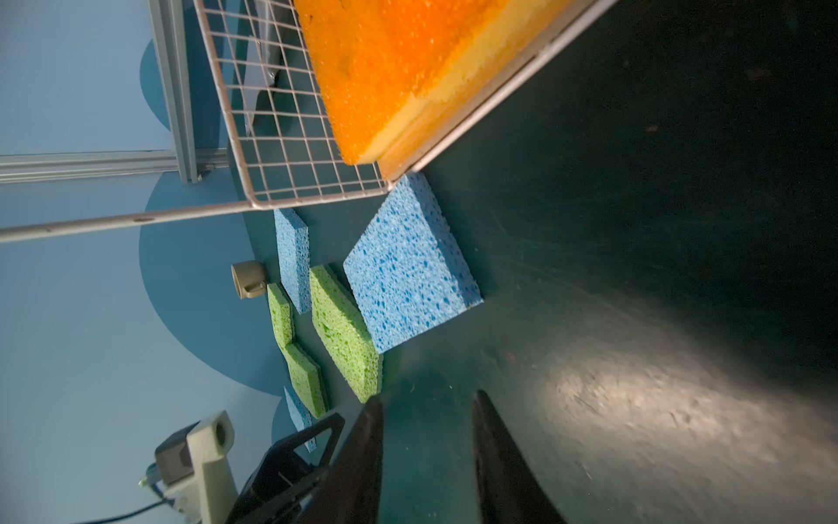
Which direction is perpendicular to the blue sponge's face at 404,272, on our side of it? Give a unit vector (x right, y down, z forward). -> x=-0.77, y=0.25, z=-0.58
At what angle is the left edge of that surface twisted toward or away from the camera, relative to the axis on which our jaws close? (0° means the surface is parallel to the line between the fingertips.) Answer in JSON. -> {"direction": "away", "degrees": 51}
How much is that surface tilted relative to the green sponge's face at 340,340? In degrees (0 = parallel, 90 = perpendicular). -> 2 degrees.
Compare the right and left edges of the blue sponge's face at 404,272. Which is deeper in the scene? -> The left edge.
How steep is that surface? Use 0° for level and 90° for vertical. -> 0 degrees.
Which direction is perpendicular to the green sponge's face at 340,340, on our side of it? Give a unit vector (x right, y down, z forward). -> x=-0.76, y=0.24, z=-0.60
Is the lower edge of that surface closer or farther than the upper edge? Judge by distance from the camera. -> Farther.
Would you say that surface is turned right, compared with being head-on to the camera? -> No.
